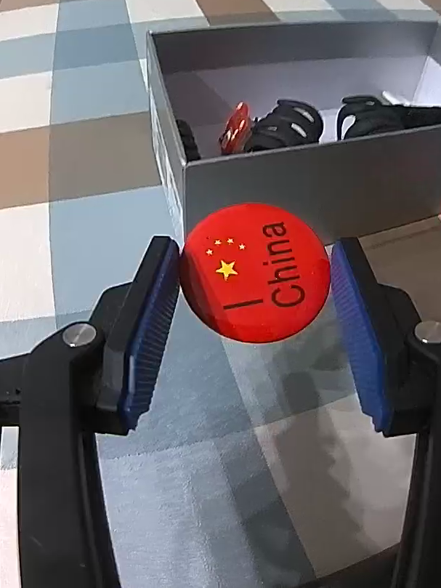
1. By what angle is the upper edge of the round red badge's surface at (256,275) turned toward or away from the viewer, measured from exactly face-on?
away by 20 degrees
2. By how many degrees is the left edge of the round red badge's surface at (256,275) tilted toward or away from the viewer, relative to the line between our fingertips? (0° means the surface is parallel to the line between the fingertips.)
toward by 4 degrees
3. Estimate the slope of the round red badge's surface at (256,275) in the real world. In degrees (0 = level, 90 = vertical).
12 degrees
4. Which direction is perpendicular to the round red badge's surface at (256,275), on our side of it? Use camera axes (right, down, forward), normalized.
(0.01, -0.30, -0.95)
